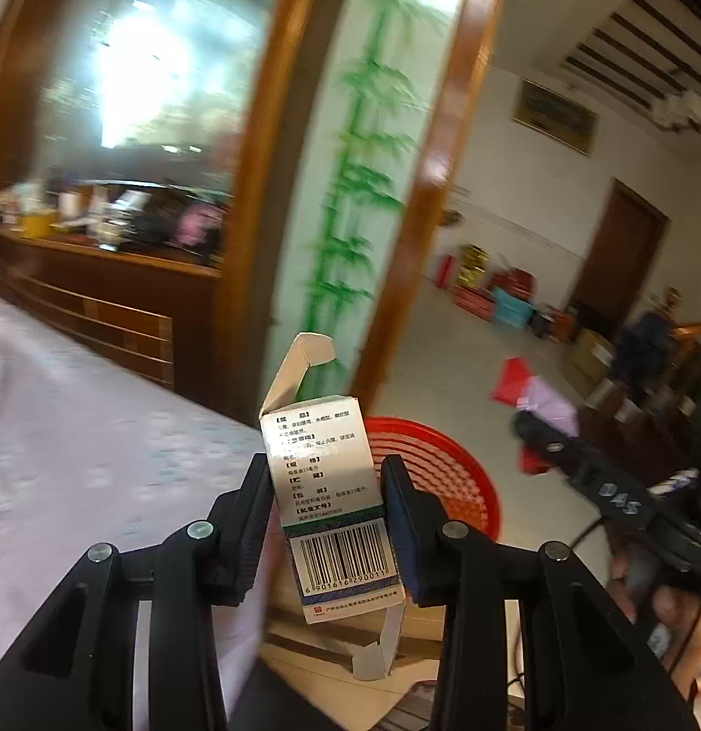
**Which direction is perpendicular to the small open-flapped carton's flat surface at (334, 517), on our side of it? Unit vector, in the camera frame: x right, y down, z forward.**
[0.05, -0.33, -0.94]

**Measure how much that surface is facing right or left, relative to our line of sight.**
1 degree right.

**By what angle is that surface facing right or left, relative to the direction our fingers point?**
1 degree left.

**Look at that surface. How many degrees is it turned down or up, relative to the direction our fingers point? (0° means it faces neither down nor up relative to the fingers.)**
33 degrees up.

